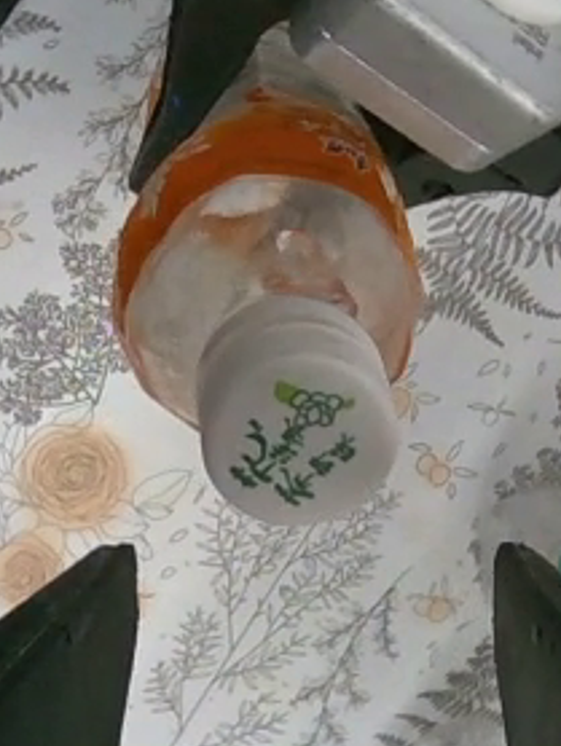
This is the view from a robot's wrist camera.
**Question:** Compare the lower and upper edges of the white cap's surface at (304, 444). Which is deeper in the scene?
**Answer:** The lower edge.

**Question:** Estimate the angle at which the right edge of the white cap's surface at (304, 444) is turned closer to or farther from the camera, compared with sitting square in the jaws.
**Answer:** Farther from the camera by 4 degrees.

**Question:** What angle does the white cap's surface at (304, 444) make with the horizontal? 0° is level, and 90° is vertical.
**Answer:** 20 degrees.

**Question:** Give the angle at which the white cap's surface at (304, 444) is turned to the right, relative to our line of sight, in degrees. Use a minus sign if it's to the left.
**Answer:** 3

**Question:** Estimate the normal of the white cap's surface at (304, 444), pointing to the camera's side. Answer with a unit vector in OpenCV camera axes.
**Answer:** (0.03, 0.48, -0.88)

